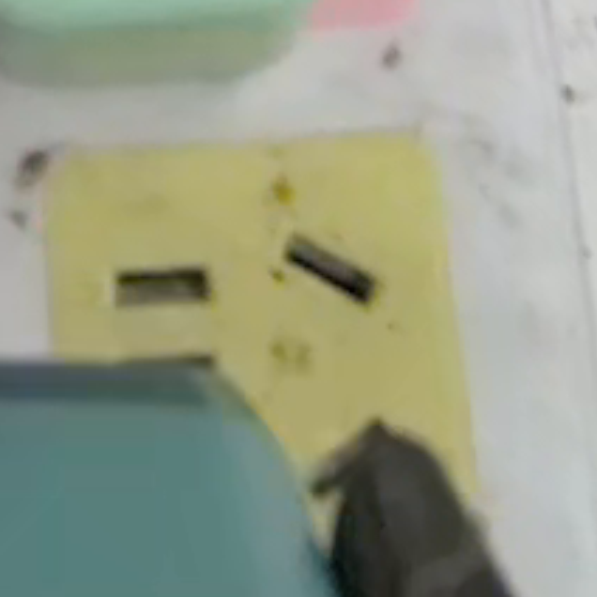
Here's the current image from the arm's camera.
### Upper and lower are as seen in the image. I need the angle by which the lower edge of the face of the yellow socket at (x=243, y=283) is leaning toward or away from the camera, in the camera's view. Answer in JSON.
{"direction": "away", "degrees": 2}

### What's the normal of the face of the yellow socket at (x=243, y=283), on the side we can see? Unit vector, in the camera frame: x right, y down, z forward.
x=0.01, y=0.04, z=-1.00

